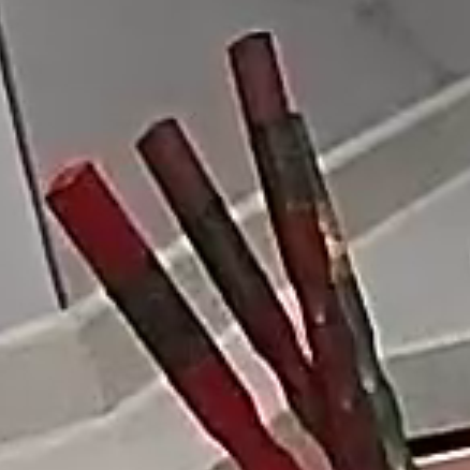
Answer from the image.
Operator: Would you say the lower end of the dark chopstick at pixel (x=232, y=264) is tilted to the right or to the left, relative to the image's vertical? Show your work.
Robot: Ends: lower (x=315, y=405); upper (x=153, y=123)
Result: Right.
